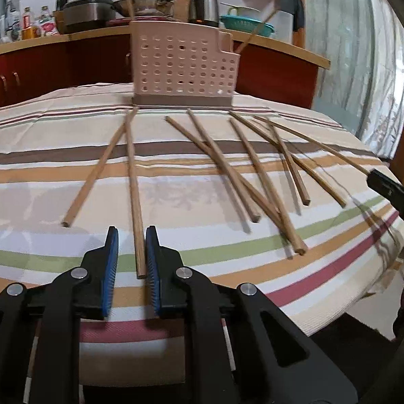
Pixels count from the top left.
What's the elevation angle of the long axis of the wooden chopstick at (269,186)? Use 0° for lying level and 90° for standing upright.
1°
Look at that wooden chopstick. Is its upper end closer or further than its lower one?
Further
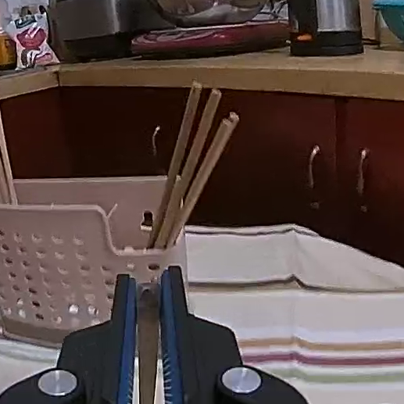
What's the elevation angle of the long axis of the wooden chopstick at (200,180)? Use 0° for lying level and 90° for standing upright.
57°
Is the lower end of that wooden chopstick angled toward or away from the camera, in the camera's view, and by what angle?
Away by 41°
